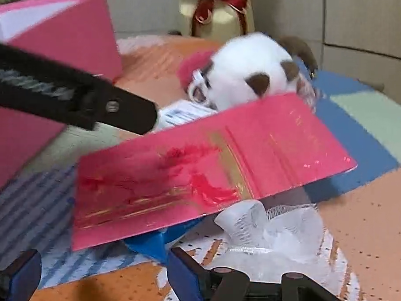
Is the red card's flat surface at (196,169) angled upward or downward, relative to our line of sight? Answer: Up.
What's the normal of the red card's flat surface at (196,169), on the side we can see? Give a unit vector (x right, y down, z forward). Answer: (-0.17, -0.75, -0.64)
